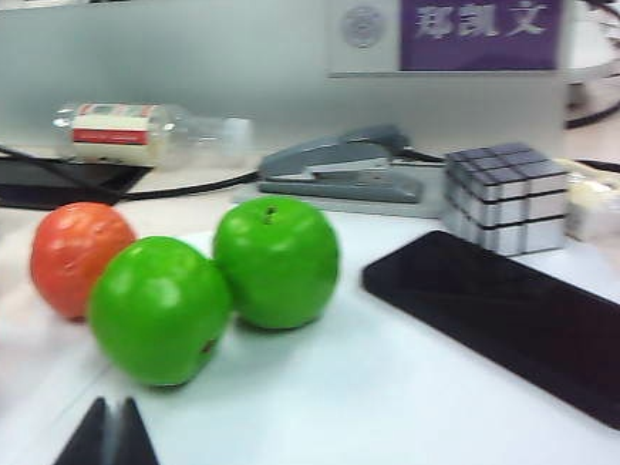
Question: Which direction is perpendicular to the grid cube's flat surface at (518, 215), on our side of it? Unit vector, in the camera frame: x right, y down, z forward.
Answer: [0.26, 0.46, -0.85]

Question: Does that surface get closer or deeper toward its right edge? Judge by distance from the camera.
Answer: deeper

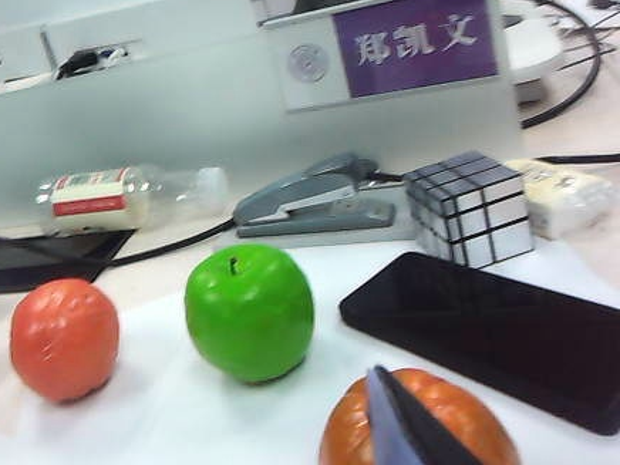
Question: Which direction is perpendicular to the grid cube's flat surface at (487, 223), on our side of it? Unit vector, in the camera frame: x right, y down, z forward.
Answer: [0.26, 0.36, -0.90]

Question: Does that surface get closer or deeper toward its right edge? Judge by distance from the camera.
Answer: deeper

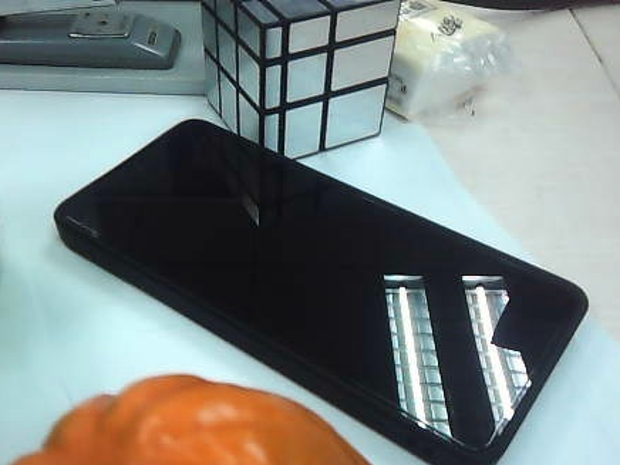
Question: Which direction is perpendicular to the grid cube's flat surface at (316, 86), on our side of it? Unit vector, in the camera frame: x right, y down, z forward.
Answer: [0.48, 0.59, -0.65]

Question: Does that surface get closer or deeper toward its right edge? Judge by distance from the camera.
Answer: deeper

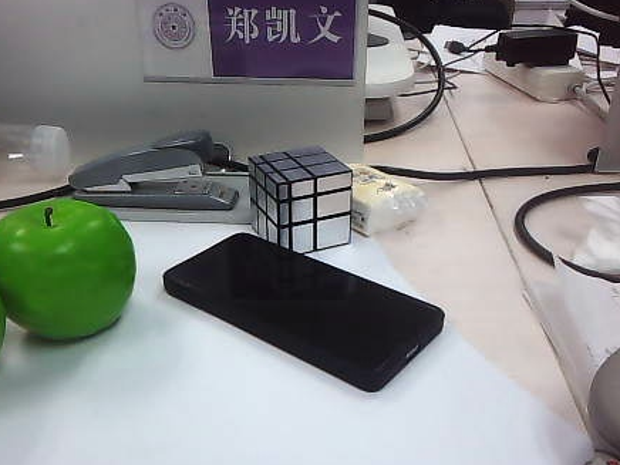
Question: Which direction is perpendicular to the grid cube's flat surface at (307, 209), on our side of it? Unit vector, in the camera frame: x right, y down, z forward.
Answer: [0.42, 0.40, -0.82]

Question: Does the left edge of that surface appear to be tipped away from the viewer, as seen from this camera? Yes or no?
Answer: no

